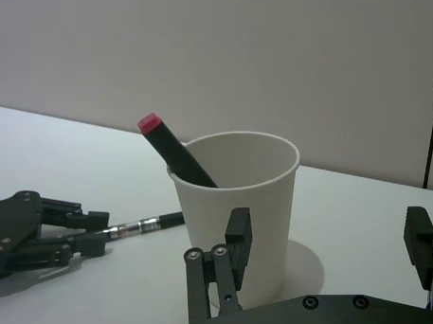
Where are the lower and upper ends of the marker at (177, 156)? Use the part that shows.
(212, 191) and (142, 119)

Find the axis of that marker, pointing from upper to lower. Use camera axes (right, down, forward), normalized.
[0.58, 0.66, 0.48]

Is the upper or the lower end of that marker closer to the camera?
The upper end

